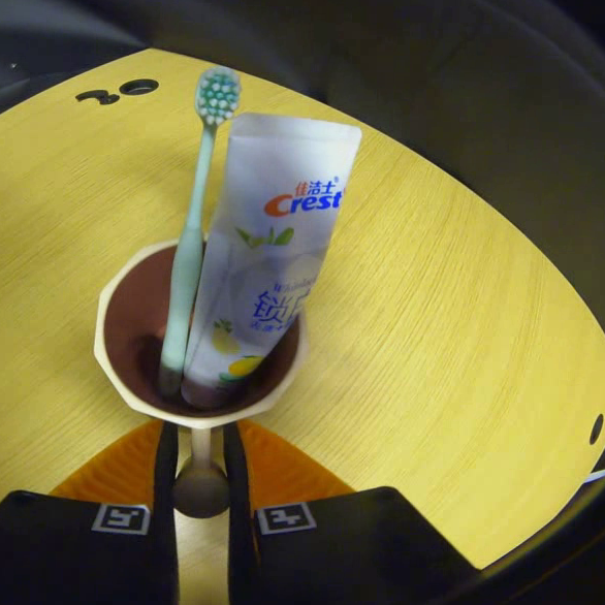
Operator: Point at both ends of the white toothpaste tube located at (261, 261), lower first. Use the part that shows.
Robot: (203, 407) and (307, 113)
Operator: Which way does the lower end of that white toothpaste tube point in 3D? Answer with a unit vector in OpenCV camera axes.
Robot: [-0.34, 0.76, 0.55]
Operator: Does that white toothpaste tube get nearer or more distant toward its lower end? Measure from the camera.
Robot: More distant.
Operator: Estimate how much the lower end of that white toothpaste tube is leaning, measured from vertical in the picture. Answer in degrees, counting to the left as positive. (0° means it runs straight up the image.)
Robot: 20
